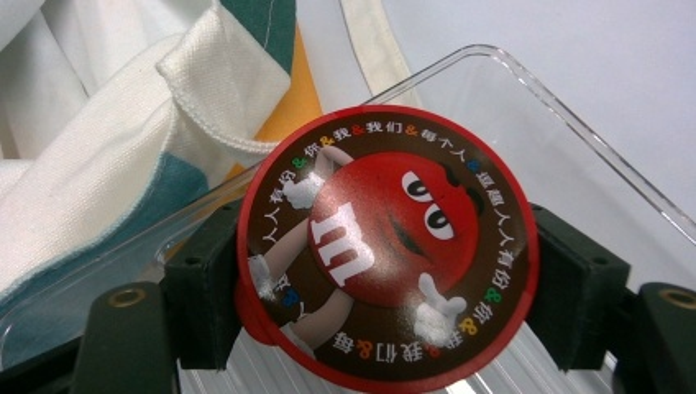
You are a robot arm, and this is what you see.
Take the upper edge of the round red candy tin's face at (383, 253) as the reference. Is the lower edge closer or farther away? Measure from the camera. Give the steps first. Normal (right, down, forward): (0.02, -0.32, -0.95)
Result: Closer.
